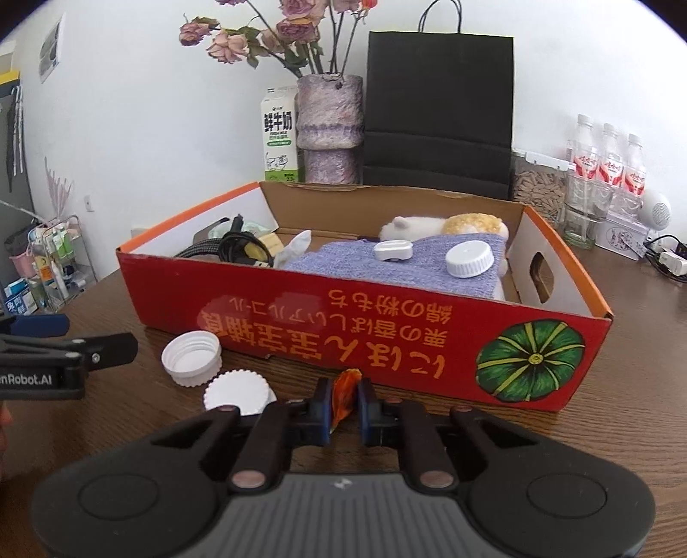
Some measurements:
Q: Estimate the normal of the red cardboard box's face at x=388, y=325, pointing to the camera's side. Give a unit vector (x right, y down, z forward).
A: x=-0.30, y=0.49, z=-0.82
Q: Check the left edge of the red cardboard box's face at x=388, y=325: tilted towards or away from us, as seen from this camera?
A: away
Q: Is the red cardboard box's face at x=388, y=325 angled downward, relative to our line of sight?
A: yes
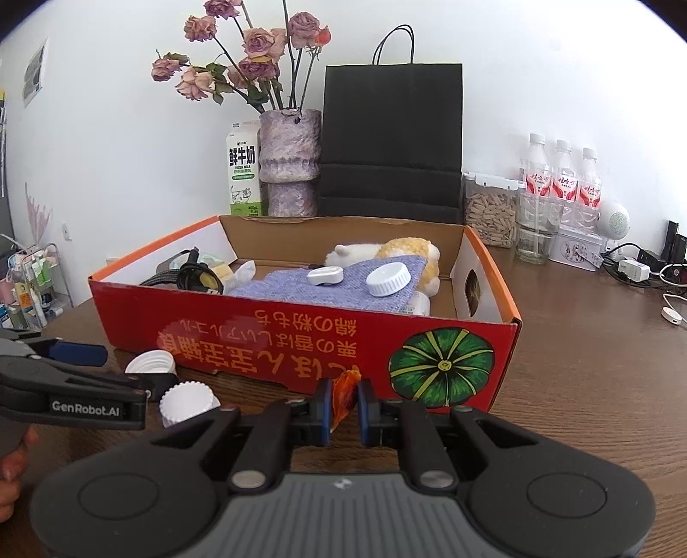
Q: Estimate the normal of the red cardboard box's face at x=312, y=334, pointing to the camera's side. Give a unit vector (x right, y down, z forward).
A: x=-0.22, y=0.41, z=-0.88
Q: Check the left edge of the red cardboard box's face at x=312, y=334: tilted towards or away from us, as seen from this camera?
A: away
